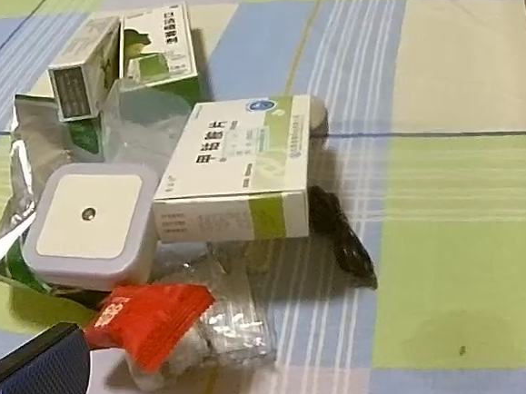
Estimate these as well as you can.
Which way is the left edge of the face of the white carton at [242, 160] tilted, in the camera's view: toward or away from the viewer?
Away from the viewer.
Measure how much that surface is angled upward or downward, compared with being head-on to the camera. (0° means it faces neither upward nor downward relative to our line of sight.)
64° upward.
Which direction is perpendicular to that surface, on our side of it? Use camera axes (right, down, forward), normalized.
[-0.12, -0.86, -0.49]
